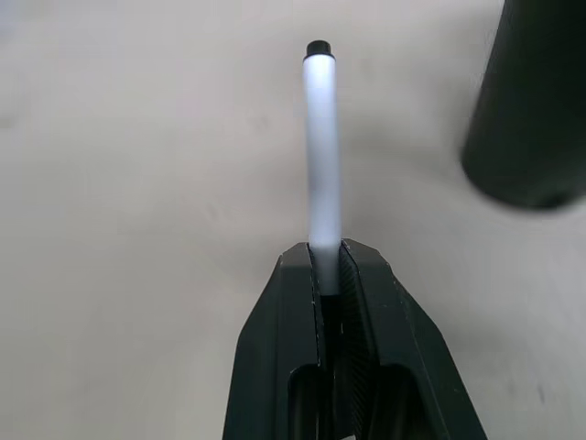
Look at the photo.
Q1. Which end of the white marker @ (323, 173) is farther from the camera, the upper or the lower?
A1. The upper end

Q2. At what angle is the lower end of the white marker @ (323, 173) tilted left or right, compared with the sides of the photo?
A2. Right by 2°

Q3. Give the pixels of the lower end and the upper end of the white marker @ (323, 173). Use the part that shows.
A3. (327, 295) and (318, 40)

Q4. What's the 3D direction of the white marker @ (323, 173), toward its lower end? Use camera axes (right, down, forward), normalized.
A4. [0.02, 0.99, -0.12]

